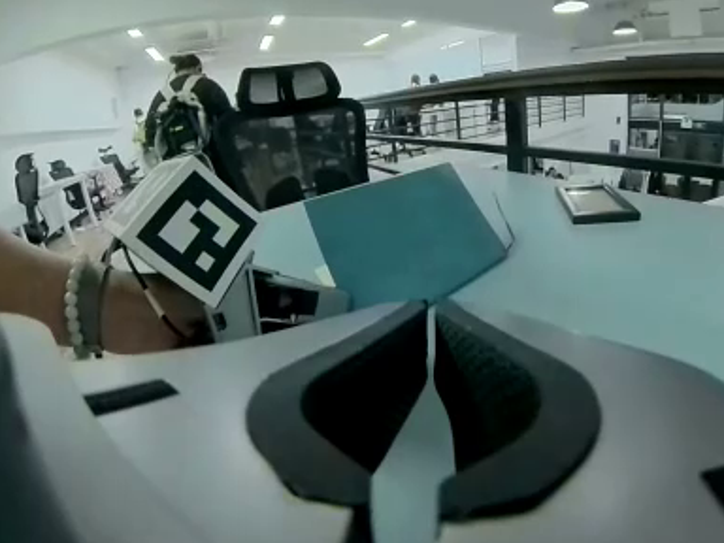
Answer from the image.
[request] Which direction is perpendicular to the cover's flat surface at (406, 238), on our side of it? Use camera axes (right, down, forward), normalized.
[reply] x=0.19, y=-0.20, z=-0.96
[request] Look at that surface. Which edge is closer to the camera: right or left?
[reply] The left edge
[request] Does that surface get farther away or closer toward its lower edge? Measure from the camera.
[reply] Closer
